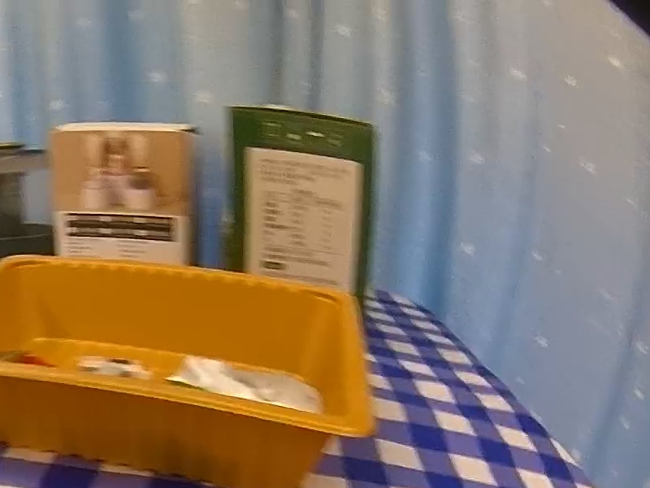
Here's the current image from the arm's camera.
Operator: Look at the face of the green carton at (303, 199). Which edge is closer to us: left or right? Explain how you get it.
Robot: Normal (right, down, forward): x=0.19, y=0.15, z=-0.97
Result: left
